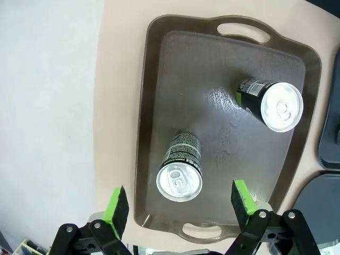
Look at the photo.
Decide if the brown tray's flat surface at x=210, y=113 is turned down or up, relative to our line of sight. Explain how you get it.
Normal (right, down, forward): (-0.10, 0.29, -0.95)
Result: down
